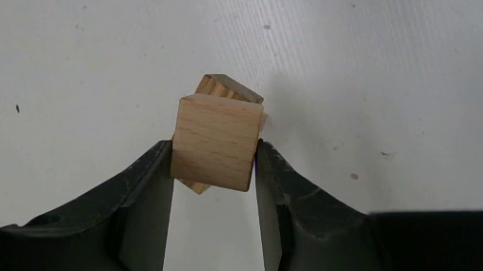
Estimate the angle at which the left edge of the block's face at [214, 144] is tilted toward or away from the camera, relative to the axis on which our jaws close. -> 7 deg away.
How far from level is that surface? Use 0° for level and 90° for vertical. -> 11 deg.
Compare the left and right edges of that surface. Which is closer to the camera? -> Right.
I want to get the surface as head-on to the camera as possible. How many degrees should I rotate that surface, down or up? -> Turn it 12 deg up.
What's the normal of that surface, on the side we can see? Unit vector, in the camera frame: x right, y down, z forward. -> (-0.09, 0.18, -0.98)
